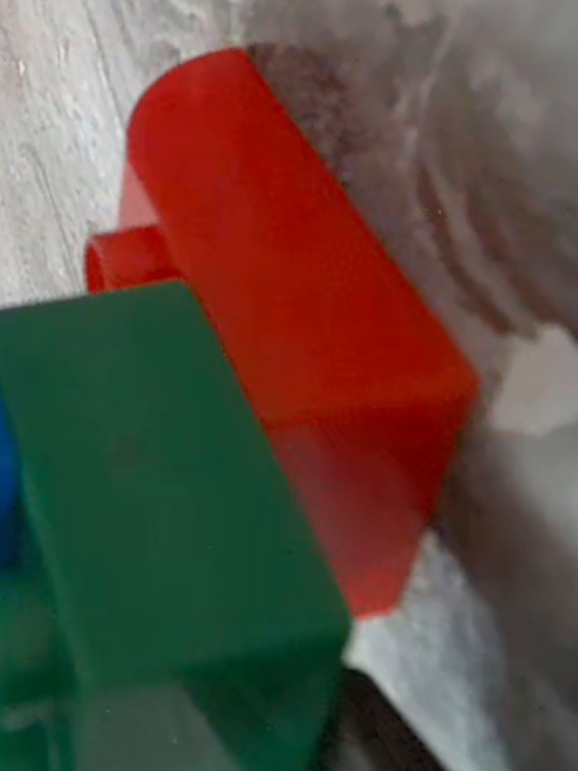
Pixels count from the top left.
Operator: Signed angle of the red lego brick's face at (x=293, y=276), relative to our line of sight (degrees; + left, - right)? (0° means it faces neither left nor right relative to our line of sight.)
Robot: -12
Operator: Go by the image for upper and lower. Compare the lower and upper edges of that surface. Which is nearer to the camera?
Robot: Lower
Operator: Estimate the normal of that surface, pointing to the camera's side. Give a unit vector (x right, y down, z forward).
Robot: (0.15, -0.64, -0.75)
